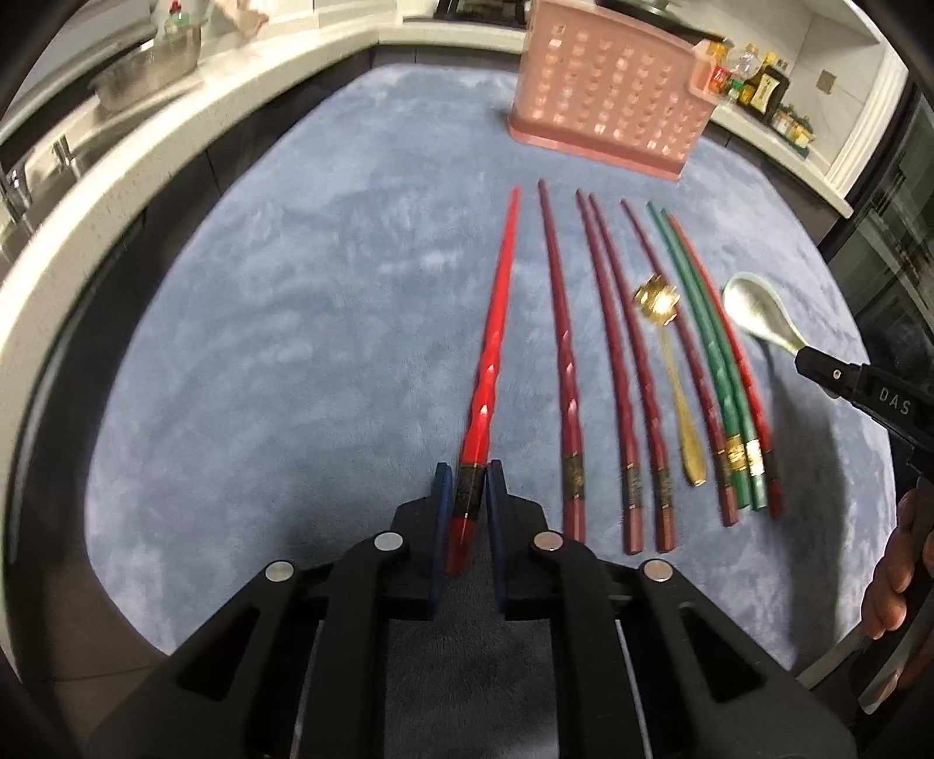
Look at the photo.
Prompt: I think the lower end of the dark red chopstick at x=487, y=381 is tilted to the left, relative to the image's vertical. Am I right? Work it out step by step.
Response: Ends: lower x=454, y=575; upper x=515, y=186
Result: yes

